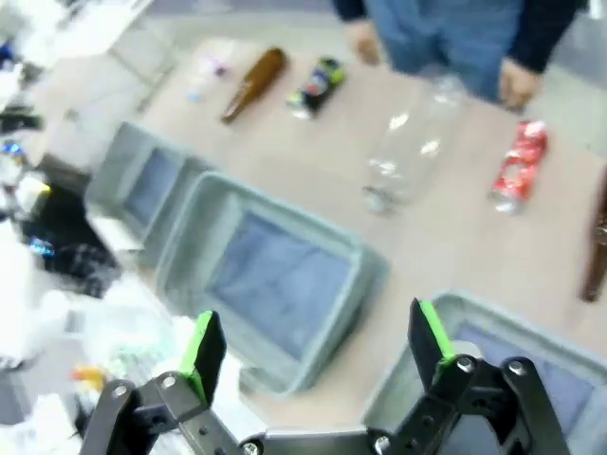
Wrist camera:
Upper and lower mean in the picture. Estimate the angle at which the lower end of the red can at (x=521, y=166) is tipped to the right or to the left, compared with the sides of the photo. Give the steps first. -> Ends: lower (x=502, y=212); upper (x=538, y=119)
Result: left by 21°
